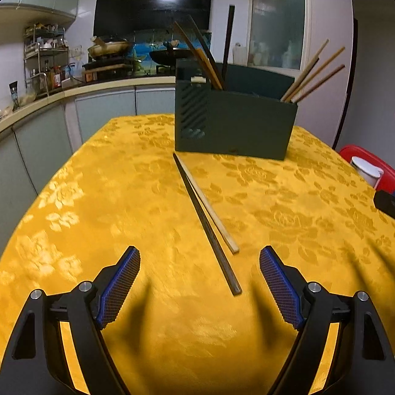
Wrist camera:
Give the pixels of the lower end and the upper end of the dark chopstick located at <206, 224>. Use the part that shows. <238, 295> and <173, 153>
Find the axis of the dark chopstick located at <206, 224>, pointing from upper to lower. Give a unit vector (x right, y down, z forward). x=0.29, y=0.60, z=-0.75
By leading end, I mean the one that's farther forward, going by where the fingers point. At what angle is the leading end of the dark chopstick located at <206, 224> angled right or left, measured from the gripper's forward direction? left by 18 deg
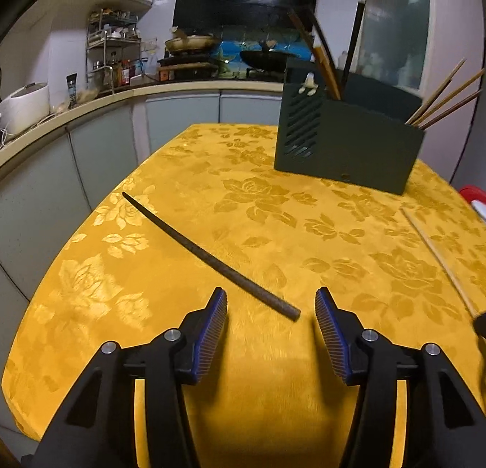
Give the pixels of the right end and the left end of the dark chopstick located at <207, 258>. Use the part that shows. <299, 317> and <121, 193>
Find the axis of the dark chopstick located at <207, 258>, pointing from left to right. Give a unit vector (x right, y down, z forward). x=0.77, y=0.42, z=-0.49
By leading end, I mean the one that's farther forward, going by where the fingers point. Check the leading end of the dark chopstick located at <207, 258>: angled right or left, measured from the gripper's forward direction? left
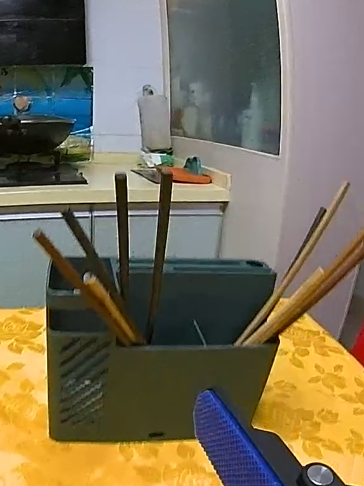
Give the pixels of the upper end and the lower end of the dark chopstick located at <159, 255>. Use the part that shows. <167, 167> and <147, 344>
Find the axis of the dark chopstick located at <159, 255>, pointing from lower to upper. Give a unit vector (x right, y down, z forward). x=0.13, y=-0.85, z=-0.51
